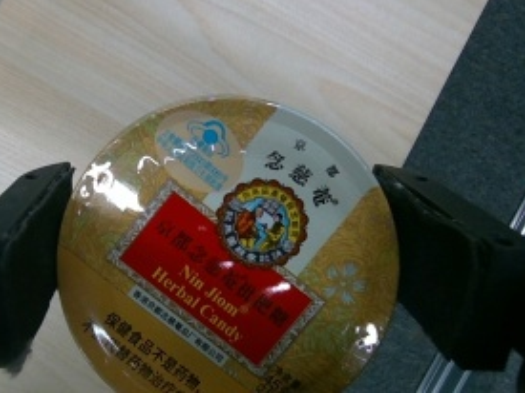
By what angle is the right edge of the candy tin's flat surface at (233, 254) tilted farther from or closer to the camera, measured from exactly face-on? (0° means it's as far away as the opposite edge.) farther from the camera by 5°
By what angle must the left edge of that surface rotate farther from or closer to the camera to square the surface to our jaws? turn it closer to the camera by 2°
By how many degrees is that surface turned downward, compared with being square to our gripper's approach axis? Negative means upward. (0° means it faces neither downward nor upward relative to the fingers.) -15
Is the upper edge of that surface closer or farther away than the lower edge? closer
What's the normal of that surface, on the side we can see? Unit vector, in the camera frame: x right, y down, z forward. (0.16, 0.13, -0.98)
